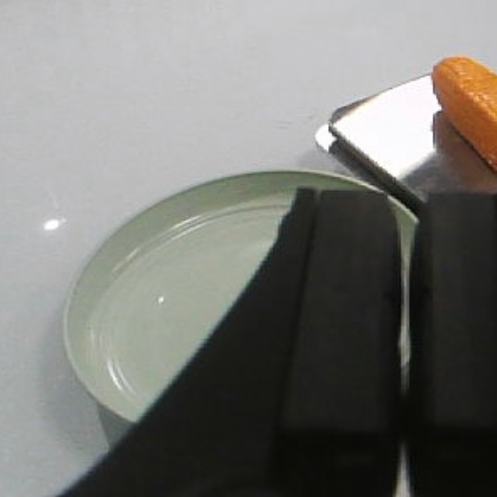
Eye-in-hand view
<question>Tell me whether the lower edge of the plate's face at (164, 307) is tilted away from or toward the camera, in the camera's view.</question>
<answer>Toward the camera</answer>
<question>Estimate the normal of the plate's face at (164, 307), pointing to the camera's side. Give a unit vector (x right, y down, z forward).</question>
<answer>x=0.02, y=-0.76, z=-0.65</answer>
